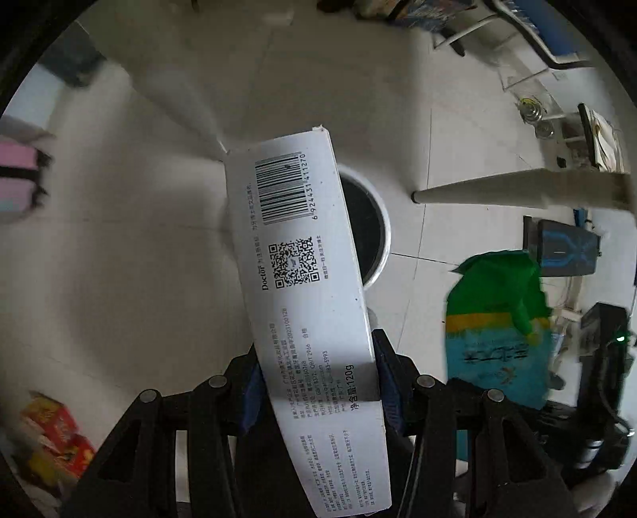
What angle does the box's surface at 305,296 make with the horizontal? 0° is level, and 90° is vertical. 17°
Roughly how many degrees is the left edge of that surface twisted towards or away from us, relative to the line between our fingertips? 1° away
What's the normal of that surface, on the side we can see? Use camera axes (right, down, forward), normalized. [0.00, -0.06, -1.00]
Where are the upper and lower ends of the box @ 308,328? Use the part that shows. 270,134 and 355,516
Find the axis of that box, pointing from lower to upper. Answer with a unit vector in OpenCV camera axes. [-0.20, -0.98, 0.06]
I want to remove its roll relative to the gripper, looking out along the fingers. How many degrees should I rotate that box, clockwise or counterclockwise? Turn it 13° CW
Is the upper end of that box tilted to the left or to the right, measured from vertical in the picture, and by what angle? 12° left
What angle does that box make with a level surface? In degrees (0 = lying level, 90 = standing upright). 13°
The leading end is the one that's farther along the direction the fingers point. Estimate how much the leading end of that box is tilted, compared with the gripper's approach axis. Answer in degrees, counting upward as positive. 74
